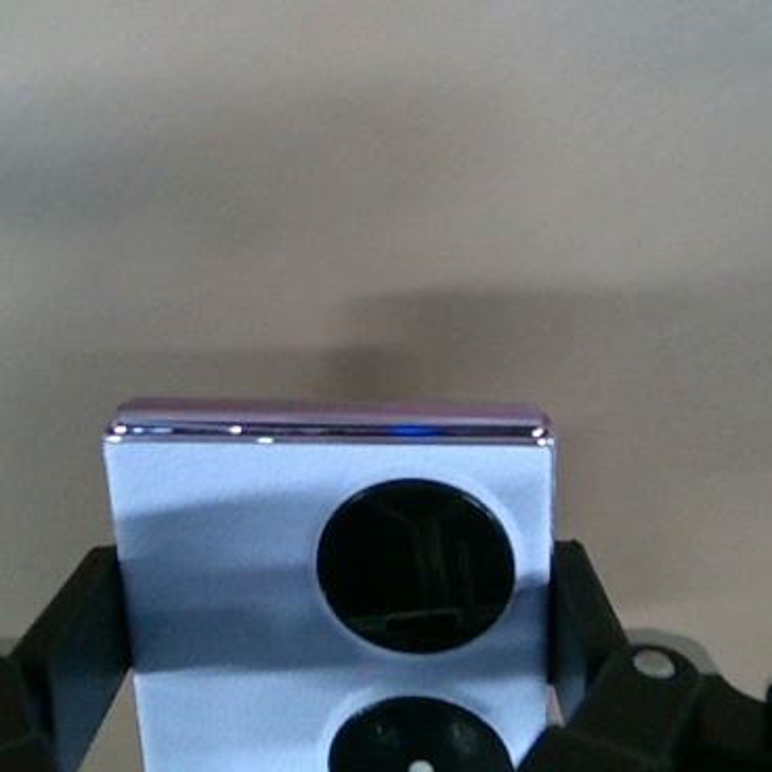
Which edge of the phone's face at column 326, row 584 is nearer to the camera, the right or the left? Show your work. Normal (right, down, forward): (-0.10, 0.33, -0.94)
Result: the right edge
